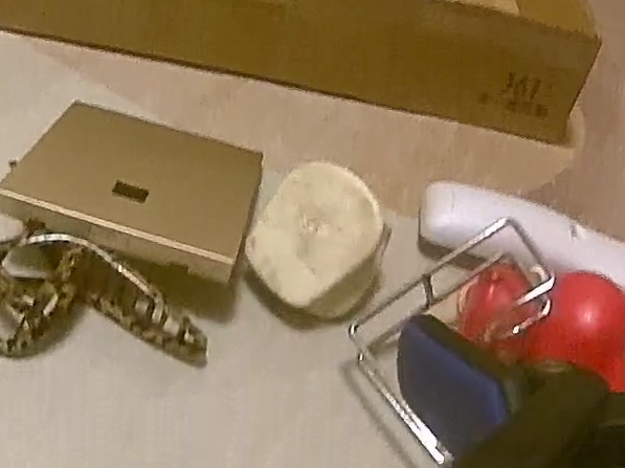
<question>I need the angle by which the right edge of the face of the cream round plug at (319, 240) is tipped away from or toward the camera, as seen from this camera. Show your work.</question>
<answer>Normal (right, down, forward): [-0.30, -0.17, -0.94]
Result: toward by 17°</answer>
